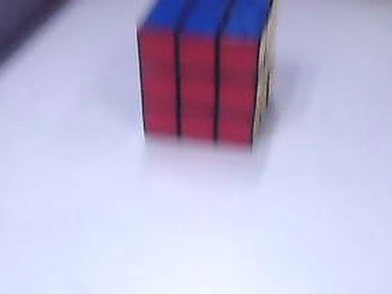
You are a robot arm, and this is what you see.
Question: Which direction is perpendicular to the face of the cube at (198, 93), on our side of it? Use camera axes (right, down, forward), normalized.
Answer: [-0.21, 0.53, -0.82]

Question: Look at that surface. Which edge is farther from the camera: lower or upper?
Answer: The lower edge.

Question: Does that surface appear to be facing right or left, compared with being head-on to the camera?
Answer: Left.

